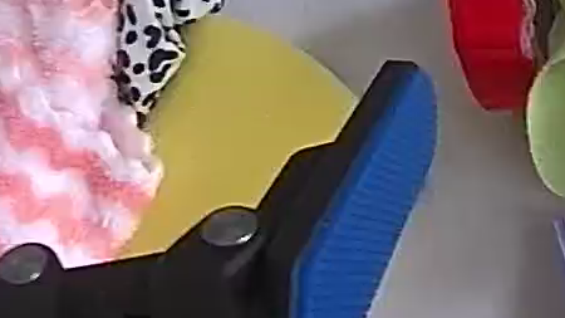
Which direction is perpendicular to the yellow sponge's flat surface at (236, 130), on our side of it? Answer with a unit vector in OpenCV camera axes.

[-0.46, -0.26, -0.85]

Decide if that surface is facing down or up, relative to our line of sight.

up

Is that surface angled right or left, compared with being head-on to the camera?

left

